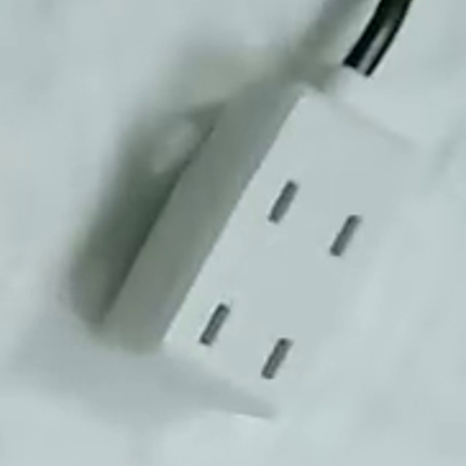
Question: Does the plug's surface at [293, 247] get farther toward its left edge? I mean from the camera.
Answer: no

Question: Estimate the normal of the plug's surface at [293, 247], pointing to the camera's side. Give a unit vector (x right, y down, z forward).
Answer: (0.49, 0.02, -0.87)

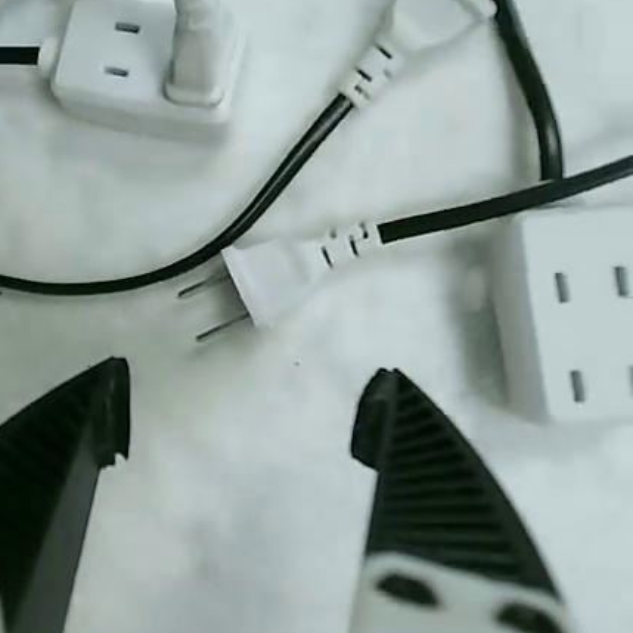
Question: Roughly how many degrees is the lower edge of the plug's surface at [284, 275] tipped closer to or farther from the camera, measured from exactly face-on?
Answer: closer by 6°

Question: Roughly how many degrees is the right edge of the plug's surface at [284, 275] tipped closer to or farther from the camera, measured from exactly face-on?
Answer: farther by 1°

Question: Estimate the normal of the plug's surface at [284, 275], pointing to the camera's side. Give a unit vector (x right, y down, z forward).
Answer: (0.07, -0.04, -1.00)

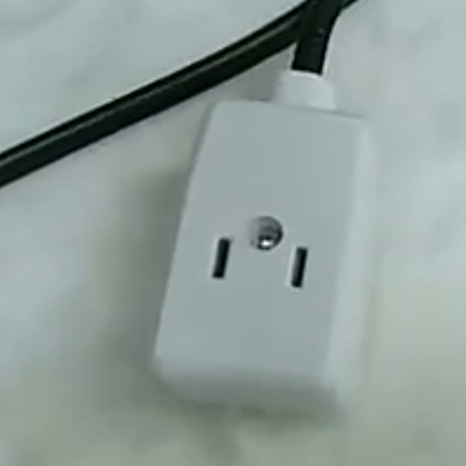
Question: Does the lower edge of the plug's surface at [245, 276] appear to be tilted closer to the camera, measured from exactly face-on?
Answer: yes

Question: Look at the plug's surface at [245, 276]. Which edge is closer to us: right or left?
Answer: right

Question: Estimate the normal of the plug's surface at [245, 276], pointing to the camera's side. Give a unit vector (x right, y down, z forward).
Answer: (-0.19, -0.43, -0.88)

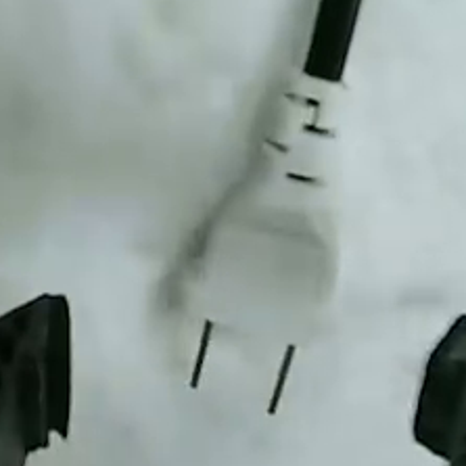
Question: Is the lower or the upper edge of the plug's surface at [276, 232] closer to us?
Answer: upper

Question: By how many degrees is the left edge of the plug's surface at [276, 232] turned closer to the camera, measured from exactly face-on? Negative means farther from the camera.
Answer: 6

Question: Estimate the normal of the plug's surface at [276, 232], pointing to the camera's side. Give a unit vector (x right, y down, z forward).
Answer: (0.05, 0.54, -0.84)

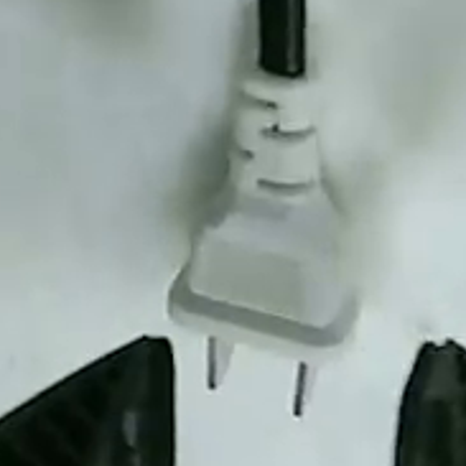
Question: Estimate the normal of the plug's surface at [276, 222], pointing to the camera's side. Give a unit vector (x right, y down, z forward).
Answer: (-0.15, 0.39, -0.91)

